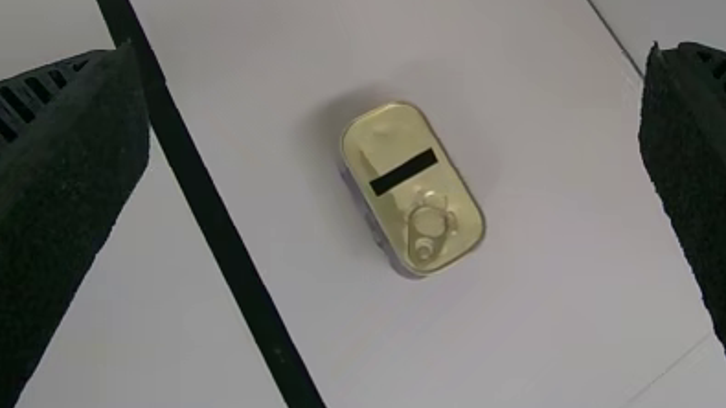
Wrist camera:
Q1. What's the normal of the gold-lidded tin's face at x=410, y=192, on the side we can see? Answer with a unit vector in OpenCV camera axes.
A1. x=0.07, y=-0.19, z=-0.98

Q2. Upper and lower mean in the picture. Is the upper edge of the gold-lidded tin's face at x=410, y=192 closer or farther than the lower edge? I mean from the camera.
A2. Farther

